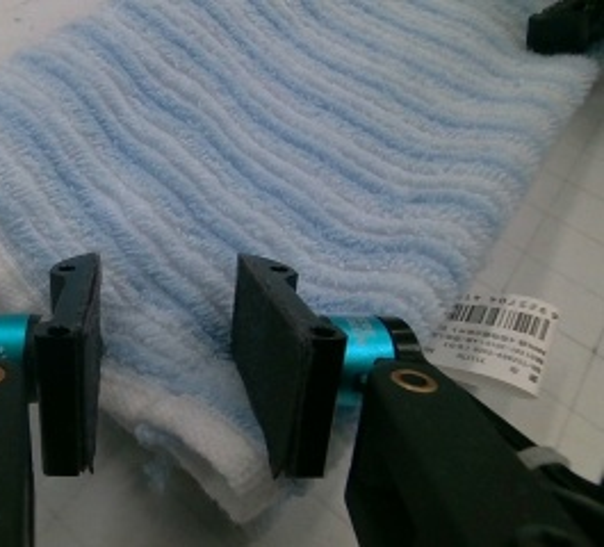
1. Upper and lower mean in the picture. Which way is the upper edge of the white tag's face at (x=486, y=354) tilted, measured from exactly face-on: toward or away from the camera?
Away.
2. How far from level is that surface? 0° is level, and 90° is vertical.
12 deg.
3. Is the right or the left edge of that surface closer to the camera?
Left.
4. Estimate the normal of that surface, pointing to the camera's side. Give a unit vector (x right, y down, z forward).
x=0.15, y=-0.59, z=-0.79
